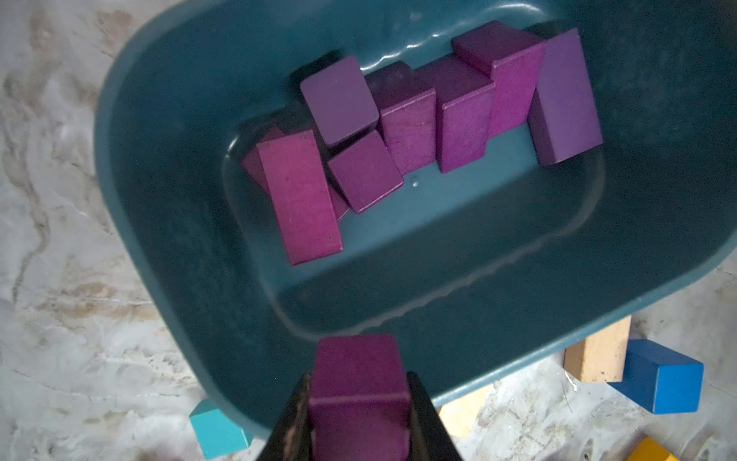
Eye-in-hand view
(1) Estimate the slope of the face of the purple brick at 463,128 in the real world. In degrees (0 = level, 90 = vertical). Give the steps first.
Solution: Normal (right, down, forward): (0.35, 0.62, -0.70)
Up: (0.08, 0.10, -0.99)
Result: 38 degrees
